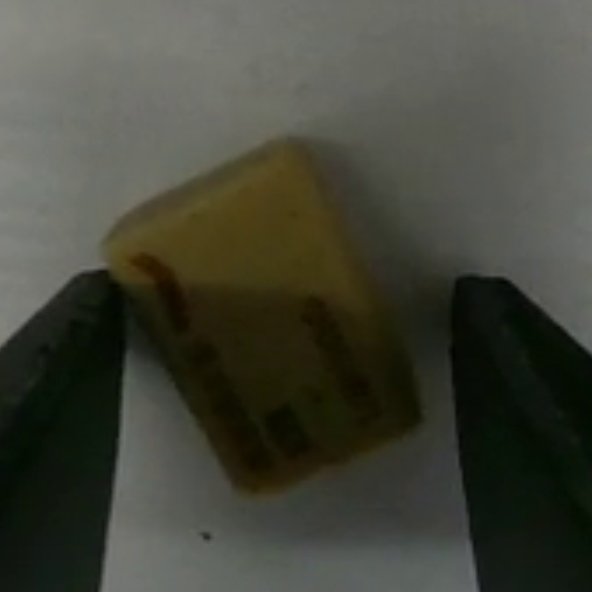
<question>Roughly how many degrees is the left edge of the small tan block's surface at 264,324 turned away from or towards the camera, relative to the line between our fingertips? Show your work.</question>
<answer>Normal (right, down, forward): [-0.03, 0.32, -0.95]
Line between the fingertips: [1.00, -0.01, 0.00]
Result: away from the camera by 2°</answer>
